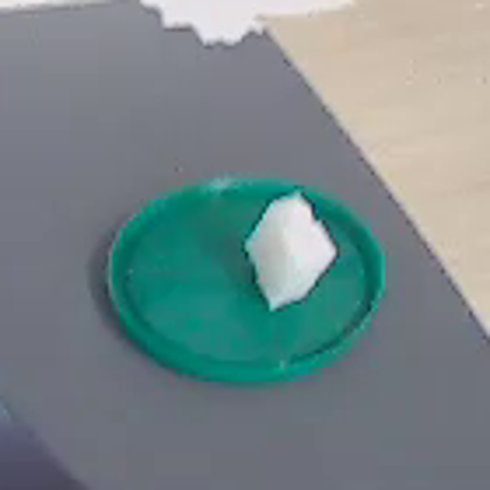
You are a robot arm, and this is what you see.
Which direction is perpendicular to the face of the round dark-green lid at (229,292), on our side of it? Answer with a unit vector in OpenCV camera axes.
(0.15, -0.71, -0.69)
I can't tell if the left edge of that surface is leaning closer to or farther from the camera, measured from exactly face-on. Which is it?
closer to the camera
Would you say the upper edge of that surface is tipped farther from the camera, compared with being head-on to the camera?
yes
